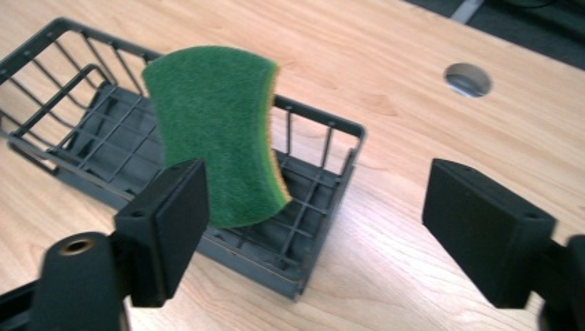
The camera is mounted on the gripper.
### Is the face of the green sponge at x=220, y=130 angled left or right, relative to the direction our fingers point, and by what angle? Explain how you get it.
Normal (right, down, forward): [-0.25, 0.15, -0.96]
Fingers: [-0.01, -0.31, 0.95]
Result: left by 15°

